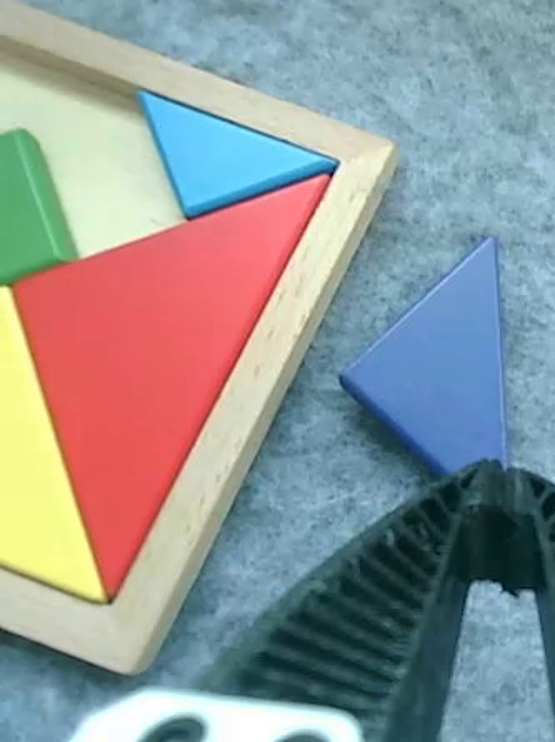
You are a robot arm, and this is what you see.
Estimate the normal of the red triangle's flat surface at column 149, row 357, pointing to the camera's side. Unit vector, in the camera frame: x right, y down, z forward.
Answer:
x=-0.23, y=-0.25, z=-0.94
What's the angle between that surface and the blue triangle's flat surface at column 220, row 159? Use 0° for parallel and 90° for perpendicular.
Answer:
3 degrees
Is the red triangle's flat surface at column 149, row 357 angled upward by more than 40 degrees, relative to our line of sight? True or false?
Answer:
false
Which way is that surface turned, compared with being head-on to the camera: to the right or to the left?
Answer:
to the left
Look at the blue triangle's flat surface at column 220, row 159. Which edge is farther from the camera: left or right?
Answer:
the left edge
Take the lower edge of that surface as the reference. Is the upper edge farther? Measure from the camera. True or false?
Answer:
true
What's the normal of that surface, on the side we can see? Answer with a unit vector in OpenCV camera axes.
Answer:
x=-0.23, y=-0.30, z=-0.93
